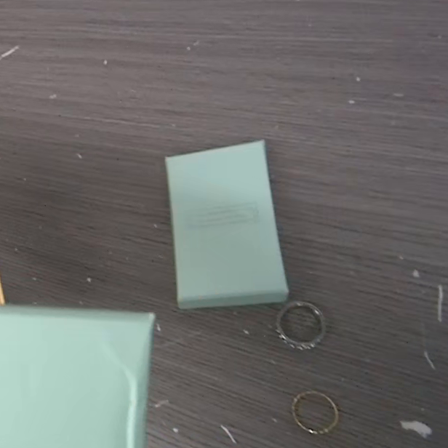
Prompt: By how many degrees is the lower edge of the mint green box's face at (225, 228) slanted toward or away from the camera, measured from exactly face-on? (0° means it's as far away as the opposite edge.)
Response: 23° toward.

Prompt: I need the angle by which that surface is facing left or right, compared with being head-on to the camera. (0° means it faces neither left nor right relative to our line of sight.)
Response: 2° left.

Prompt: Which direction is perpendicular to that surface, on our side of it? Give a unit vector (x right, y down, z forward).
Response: (-0.04, -0.40, -0.92)

